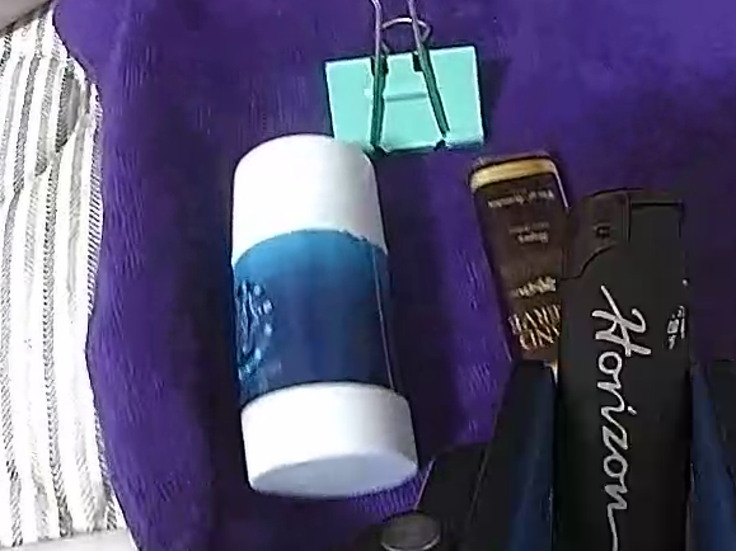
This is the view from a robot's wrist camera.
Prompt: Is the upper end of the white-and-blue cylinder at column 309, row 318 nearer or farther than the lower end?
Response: Farther.

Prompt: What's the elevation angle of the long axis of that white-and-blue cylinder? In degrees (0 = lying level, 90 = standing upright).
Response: 1°.

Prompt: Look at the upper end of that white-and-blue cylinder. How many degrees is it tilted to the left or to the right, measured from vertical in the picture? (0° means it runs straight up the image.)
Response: Left by 5°.

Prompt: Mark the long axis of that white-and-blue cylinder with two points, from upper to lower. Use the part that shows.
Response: column 298, row 135 and column 332, row 500

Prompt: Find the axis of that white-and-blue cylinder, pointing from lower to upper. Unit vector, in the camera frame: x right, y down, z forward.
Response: x=-0.10, y=-0.87, z=0.48

